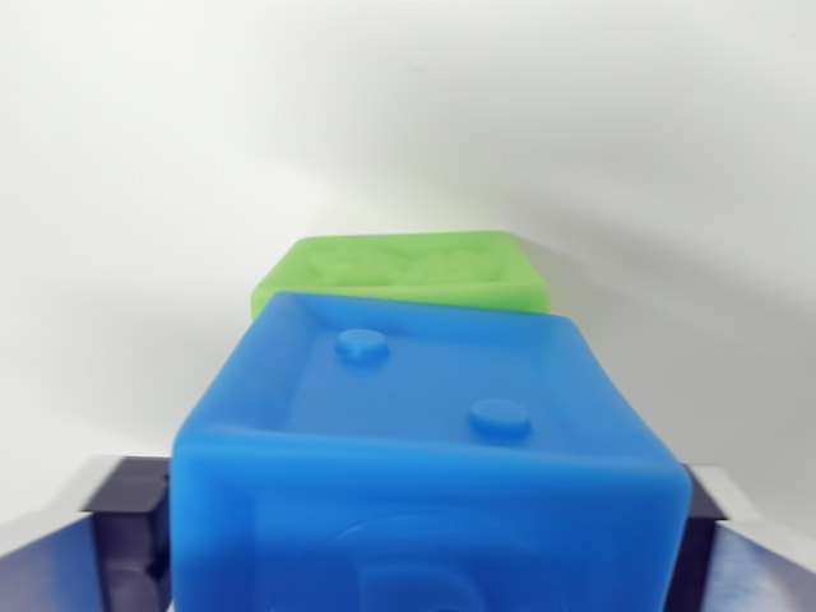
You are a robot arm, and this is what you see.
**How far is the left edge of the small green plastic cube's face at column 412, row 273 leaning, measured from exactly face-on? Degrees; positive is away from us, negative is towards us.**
5

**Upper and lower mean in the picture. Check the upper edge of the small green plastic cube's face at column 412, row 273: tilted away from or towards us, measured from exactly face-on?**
Away.

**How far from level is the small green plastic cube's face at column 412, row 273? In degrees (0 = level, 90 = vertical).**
88°.

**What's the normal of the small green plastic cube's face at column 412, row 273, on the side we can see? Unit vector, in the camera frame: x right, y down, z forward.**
(-0.02, -0.95, -0.31)

